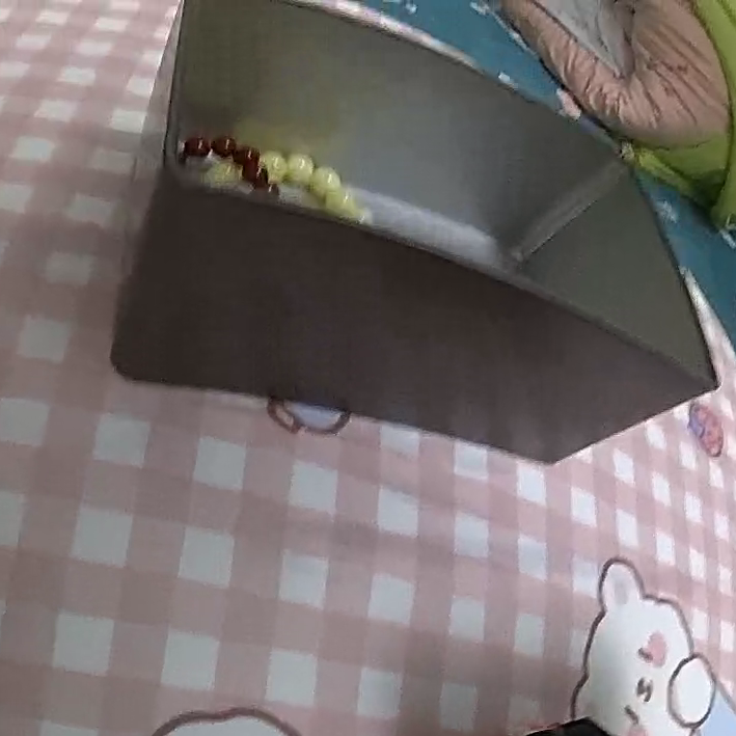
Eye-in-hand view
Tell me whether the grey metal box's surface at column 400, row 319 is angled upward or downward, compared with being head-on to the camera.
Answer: down
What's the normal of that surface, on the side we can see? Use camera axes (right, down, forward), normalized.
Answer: (0.05, 0.86, -0.51)
